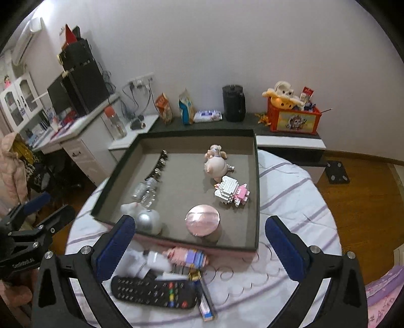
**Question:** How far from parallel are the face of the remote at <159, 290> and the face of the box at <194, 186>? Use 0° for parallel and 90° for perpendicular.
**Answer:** 9°

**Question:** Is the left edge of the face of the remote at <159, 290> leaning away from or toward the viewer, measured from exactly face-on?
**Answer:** away

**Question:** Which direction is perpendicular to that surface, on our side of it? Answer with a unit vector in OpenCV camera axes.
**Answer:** [-0.31, -0.64, -0.70]

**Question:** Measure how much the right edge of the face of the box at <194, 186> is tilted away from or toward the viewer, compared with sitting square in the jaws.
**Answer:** toward by 11°

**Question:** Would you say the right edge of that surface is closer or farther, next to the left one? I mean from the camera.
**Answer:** closer

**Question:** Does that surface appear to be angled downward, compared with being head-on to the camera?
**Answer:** no

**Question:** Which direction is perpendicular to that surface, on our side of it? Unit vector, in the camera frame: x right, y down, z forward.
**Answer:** [-0.17, -0.69, -0.71]

